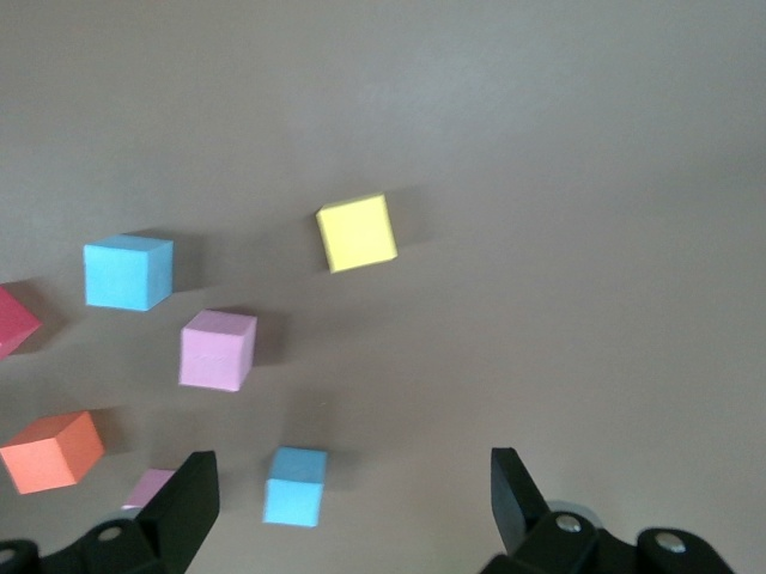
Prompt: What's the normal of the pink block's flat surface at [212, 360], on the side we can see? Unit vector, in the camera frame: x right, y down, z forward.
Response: x=0.03, y=0.28, z=-0.96

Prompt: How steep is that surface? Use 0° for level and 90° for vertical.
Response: 1°.

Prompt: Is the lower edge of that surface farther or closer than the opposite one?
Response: Farther.

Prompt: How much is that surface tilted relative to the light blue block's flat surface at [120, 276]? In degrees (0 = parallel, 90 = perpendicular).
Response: 1°.

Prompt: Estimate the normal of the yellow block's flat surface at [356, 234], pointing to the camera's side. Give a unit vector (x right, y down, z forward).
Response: x=0.01, y=0.26, z=-0.97

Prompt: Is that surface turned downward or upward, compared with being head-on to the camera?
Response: Downward.

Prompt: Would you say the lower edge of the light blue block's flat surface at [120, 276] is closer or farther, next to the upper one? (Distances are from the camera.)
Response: Farther.

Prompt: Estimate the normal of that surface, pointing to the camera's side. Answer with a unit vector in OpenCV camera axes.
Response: x=0.05, y=0.30, z=-0.95

